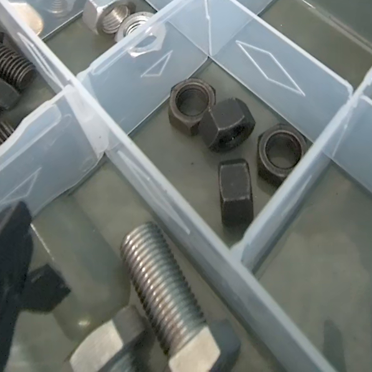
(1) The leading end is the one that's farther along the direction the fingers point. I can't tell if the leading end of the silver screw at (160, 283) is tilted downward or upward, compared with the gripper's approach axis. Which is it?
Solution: Upward
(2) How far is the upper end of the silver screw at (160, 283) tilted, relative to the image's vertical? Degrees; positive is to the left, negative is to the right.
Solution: 23
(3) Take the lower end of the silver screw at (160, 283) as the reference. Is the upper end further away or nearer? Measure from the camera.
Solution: Further away
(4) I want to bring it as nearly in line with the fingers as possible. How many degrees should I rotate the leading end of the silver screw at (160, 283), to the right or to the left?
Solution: Turn it to the right by 34°
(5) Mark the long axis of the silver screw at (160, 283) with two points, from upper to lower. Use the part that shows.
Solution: (136, 227) and (187, 344)
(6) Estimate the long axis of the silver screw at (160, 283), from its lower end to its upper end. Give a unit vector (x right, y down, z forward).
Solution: x=-0.49, y=-0.75, z=0.45
